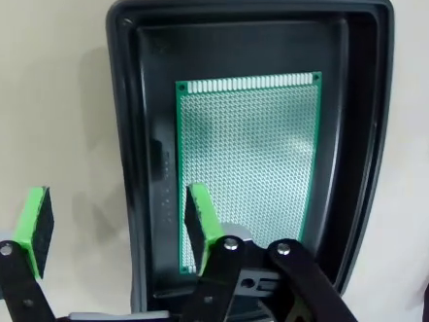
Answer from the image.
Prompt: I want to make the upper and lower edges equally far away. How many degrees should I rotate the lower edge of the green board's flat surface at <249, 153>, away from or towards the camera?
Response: turn it towards the camera by 26 deg

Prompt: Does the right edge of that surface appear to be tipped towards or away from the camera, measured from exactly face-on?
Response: away

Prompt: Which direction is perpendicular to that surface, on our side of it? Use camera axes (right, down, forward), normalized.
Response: (0.26, 0.43, -0.87)

